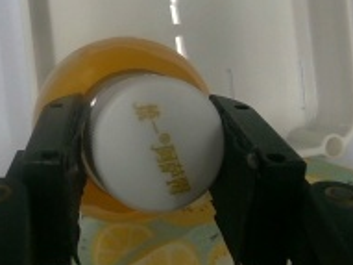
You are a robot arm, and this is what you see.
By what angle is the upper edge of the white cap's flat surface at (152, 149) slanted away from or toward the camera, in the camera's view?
4 degrees toward
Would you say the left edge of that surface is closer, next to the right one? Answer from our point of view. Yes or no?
yes
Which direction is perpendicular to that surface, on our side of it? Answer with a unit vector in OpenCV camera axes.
[0.24, 0.02, -0.97]
